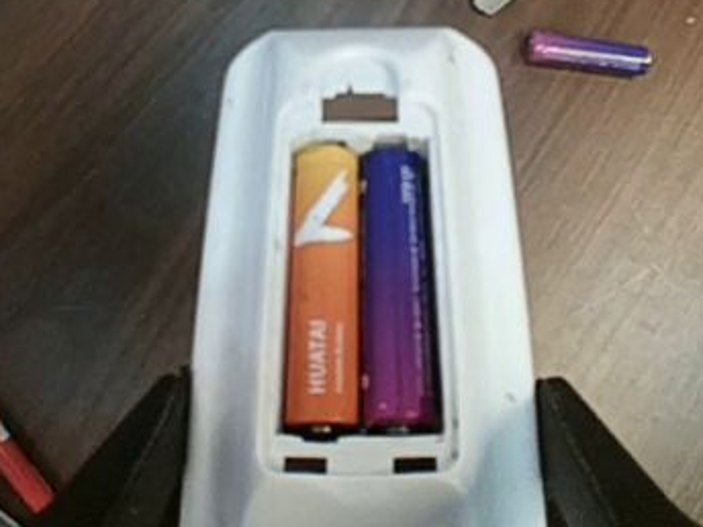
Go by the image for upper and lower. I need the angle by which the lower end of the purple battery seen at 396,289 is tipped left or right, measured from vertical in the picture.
2 degrees right

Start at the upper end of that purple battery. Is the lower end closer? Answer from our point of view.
yes

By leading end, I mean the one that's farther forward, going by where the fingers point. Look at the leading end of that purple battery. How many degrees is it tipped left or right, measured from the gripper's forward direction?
1 degree left

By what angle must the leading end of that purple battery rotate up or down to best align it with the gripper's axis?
turn it 27 degrees down

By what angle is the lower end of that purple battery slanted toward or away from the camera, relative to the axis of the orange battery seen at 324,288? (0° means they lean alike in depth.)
0 degrees

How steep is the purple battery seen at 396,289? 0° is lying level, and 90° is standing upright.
24 degrees

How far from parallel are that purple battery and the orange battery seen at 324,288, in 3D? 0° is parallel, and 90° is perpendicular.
1 degree

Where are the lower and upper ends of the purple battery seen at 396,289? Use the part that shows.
401,432 and 391,147

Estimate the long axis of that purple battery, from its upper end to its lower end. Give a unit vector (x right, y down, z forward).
x=0.00, y=0.93, z=-0.36

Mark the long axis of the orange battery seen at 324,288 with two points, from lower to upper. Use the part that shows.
319,431 and 329,145

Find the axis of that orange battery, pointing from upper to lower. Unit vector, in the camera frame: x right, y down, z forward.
x=-0.01, y=0.93, z=-0.37

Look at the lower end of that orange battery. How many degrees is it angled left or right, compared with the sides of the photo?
2 degrees left

